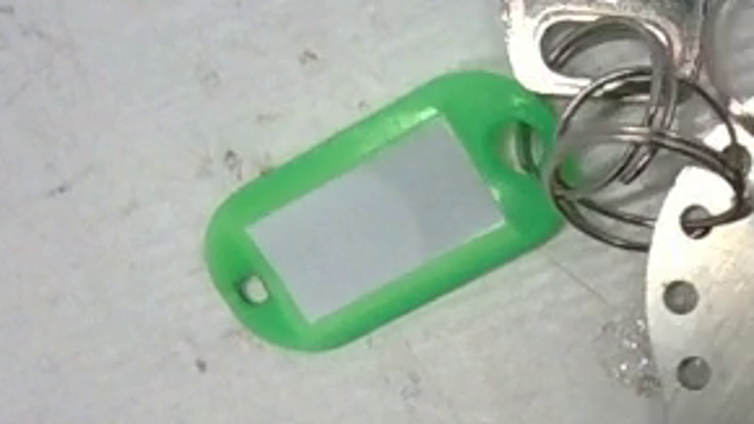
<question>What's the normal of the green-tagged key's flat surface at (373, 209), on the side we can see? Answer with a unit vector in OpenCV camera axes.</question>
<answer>x=-0.34, y=0.01, z=-0.94</answer>
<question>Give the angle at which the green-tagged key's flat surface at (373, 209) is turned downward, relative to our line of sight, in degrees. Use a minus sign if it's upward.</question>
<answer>0</answer>
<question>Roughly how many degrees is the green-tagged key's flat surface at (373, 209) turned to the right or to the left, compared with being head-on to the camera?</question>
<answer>left by 20 degrees</answer>
